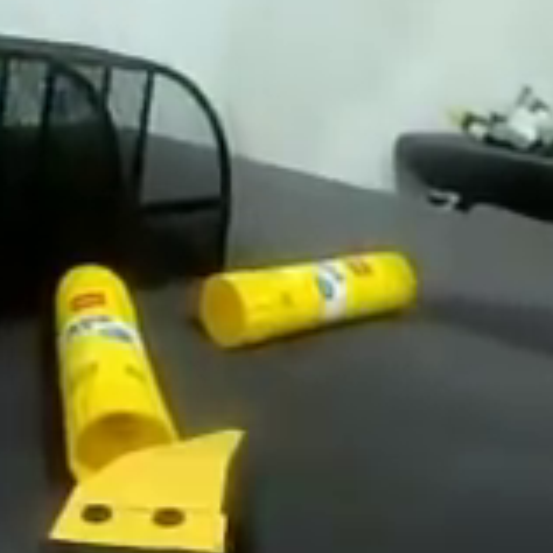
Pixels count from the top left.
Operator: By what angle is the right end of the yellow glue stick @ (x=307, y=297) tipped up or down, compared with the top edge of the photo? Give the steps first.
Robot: Ends: right (x=414, y=274); left (x=200, y=317)
Result: 11 degrees up
